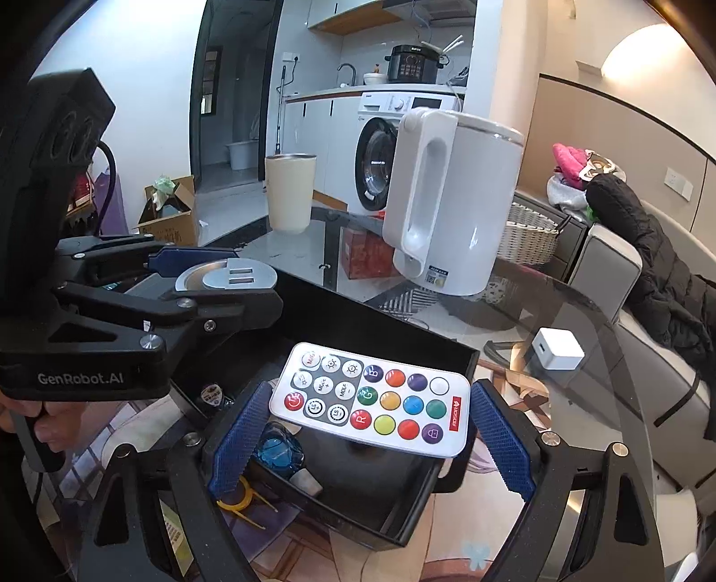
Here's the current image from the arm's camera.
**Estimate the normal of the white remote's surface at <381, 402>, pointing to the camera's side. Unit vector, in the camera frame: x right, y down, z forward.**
(-0.05, -0.68, -0.74)

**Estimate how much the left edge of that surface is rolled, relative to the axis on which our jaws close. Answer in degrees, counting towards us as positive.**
-1

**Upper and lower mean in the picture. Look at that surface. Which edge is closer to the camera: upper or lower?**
The lower edge.

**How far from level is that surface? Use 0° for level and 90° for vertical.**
16°.

